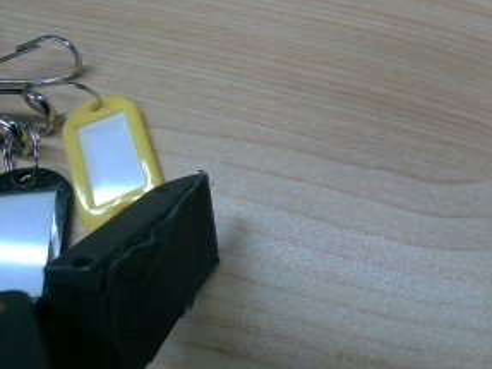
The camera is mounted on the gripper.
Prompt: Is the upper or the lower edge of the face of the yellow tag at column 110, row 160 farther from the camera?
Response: the upper edge

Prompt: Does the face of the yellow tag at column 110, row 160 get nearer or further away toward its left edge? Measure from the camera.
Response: further away

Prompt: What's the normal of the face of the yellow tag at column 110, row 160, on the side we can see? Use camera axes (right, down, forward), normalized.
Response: (-0.26, -0.37, -0.89)

